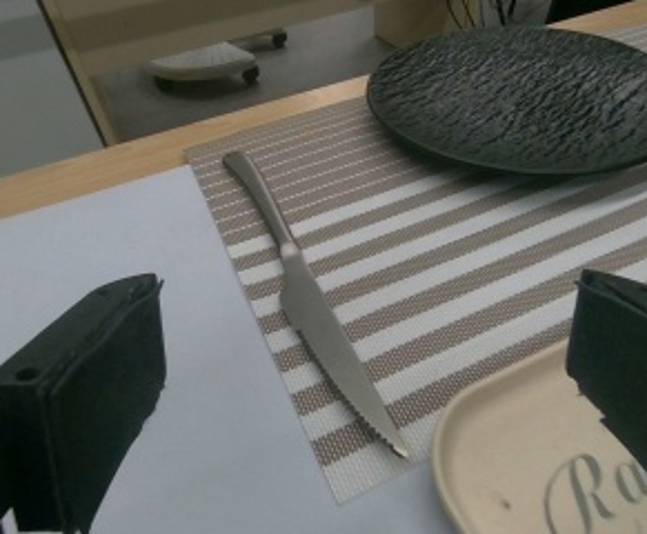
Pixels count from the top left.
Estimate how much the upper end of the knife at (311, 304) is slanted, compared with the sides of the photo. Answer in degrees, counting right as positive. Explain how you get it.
Ends: upper (237, 148); lower (389, 466)
Result: -26

